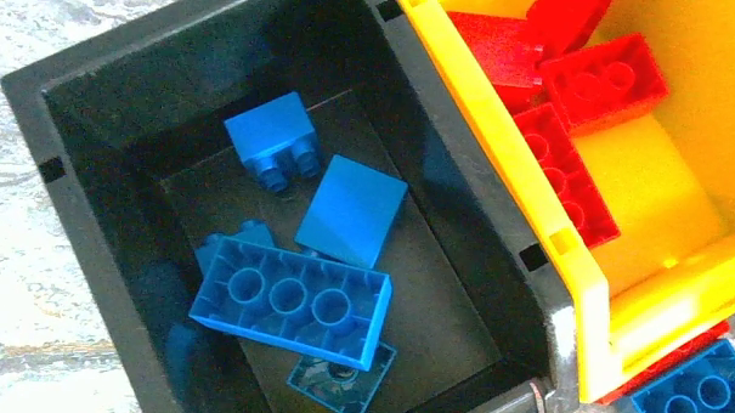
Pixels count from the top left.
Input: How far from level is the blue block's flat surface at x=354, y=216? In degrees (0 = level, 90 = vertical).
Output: 1°.
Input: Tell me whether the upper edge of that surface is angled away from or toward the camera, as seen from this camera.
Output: Away.
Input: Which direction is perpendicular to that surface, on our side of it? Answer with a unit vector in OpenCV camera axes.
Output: x=-0.04, y=-0.28, z=-0.96
